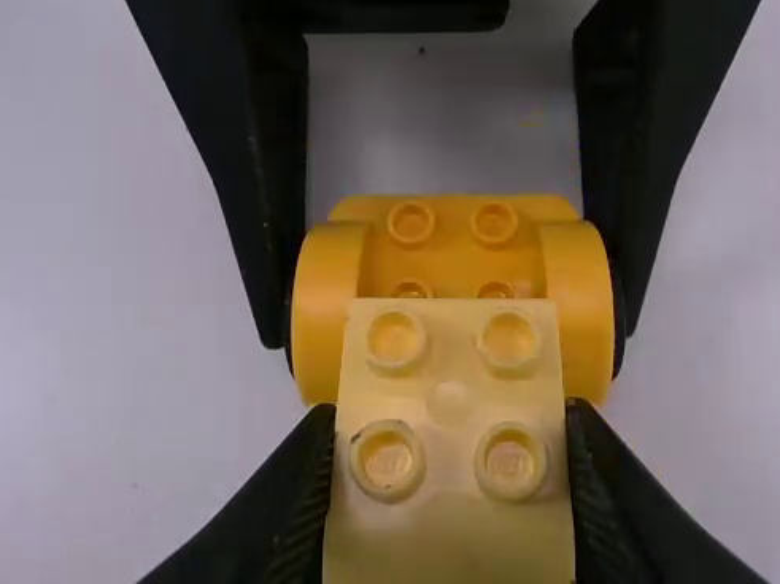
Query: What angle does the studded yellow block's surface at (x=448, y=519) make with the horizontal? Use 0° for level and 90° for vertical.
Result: 4 deg.
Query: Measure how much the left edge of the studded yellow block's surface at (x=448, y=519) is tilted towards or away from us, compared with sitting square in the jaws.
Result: 0 deg.
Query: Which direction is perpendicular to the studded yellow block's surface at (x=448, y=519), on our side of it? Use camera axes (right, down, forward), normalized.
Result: [-0.08, -0.37, -0.93]
